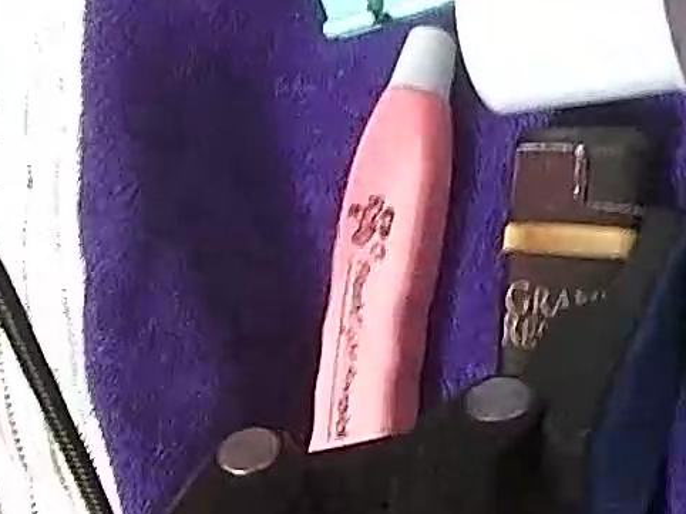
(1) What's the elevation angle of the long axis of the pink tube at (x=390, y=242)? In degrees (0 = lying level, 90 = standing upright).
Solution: 1 degree
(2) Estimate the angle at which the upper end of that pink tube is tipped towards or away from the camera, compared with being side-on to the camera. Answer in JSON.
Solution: {"direction": "away", "degrees": 7}
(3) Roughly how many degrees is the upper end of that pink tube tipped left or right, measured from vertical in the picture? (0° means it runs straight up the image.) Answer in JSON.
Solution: {"direction": "right", "degrees": 9}
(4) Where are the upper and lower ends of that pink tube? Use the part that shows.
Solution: (x=434, y=25) and (x=366, y=460)
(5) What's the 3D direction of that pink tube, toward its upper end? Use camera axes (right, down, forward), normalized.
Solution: x=0.20, y=-0.98, z=0.08
